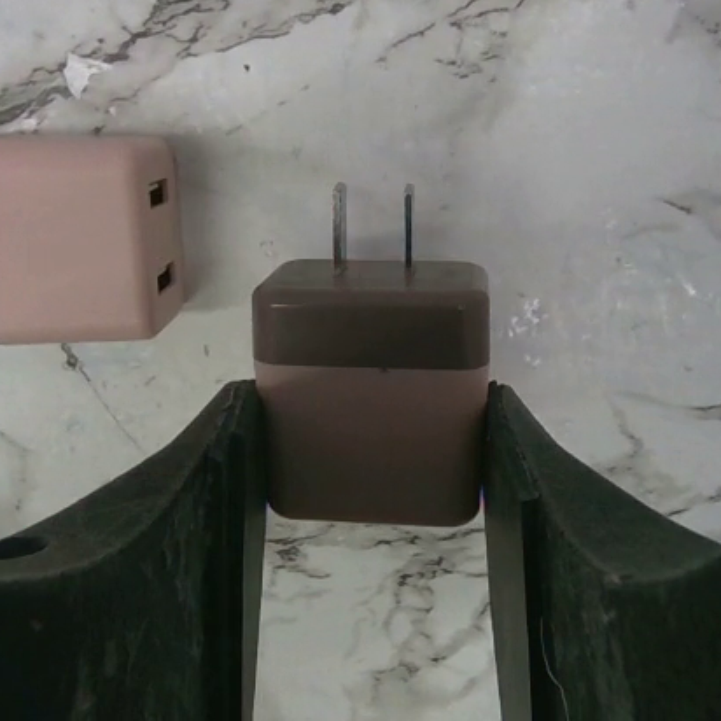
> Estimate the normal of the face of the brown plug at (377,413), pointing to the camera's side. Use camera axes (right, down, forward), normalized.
x=-0.12, y=0.31, z=-0.94
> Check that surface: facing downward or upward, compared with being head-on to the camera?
Down
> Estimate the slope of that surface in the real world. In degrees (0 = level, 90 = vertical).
2 deg
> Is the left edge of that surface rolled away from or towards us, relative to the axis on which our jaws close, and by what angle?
3 deg away
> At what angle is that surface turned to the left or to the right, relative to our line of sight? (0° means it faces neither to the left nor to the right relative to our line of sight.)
6 deg left
